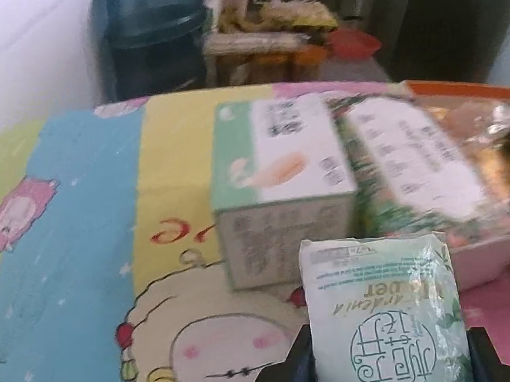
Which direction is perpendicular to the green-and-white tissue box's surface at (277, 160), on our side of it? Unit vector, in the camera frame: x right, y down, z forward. x=-0.10, y=-0.69, z=-0.71
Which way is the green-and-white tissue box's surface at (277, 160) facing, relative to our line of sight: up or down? Up.
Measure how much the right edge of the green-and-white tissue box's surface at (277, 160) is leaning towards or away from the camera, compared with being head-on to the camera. 4 deg towards.
